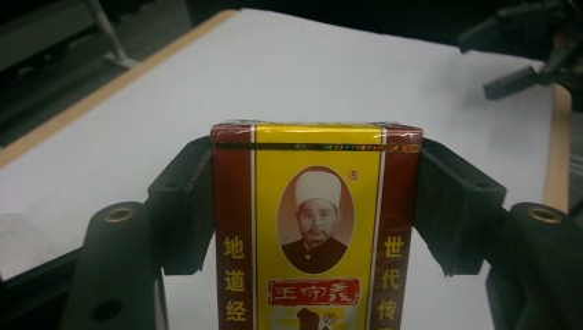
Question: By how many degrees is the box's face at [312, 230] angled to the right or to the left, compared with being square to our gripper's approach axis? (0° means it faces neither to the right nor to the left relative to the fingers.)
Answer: 2 deg right

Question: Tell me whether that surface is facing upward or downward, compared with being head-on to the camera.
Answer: down

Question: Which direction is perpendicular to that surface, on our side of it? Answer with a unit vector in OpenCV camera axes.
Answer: x=0.04, y=0.19, z=-0.98

